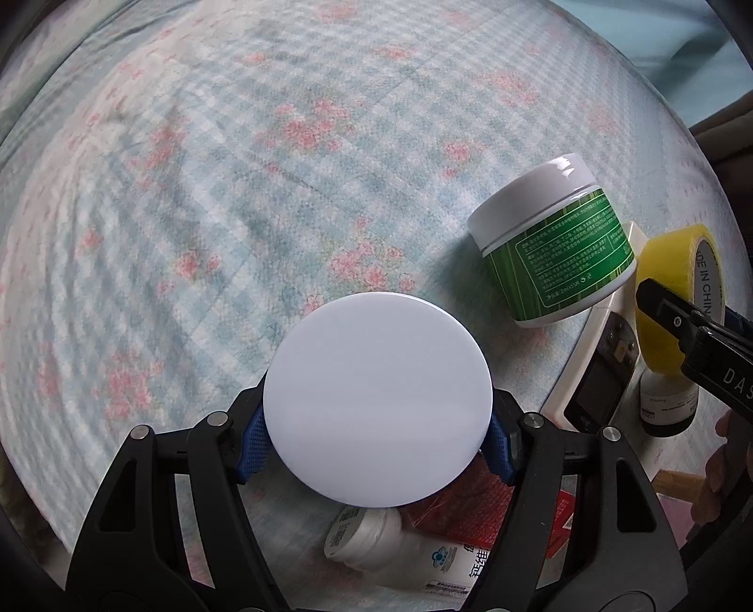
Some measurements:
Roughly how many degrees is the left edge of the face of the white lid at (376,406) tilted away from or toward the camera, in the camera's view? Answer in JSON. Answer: {"direction": "toward", "degrees": 1}
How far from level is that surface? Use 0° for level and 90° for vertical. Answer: 5°
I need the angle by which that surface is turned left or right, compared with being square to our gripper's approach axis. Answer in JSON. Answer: {"direction": "right", "degrees": 1}
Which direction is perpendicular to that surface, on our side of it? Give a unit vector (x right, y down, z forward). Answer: (0.02, -0.17, -0.99)
